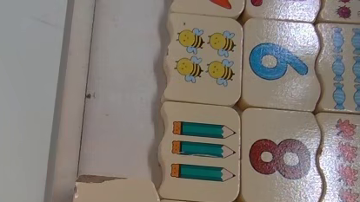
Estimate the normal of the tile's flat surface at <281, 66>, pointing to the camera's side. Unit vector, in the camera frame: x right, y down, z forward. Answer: (0.23, -0.43, -0.87)
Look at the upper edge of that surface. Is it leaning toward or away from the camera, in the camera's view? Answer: Away.
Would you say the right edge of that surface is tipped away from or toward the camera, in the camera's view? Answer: Away.
